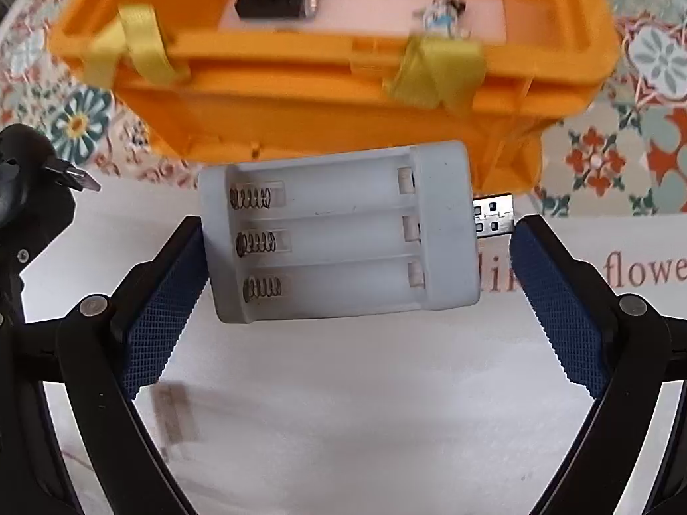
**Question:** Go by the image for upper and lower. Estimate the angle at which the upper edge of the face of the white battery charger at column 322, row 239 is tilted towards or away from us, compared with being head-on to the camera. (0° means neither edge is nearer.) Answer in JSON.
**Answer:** {"direction": "towards", "degrees": 8}

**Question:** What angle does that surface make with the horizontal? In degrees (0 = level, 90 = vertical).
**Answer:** 20 degrees

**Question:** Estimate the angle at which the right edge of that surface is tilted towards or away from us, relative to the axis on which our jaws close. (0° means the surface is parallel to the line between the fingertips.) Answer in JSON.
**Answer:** {"direction": "towards", "degrees": 3}

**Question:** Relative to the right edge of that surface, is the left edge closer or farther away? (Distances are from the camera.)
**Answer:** Farther away

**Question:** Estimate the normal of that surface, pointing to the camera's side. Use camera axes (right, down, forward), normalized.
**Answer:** [-0.10, 0.18, -0.98]

